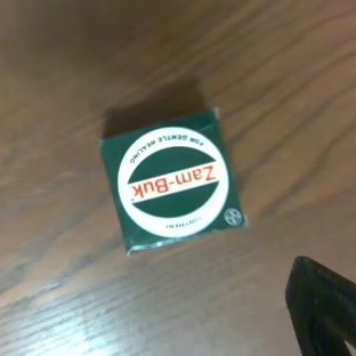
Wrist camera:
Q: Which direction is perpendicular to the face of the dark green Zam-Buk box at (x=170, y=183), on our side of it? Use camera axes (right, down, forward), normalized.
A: (0.13, 0.07, -0.99)
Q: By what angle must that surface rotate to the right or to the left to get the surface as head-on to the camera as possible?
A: Turn it left by 6°.
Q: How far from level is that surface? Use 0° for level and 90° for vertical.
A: 0°.
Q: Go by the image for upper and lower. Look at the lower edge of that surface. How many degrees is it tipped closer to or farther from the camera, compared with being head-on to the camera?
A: Farther by 5°.
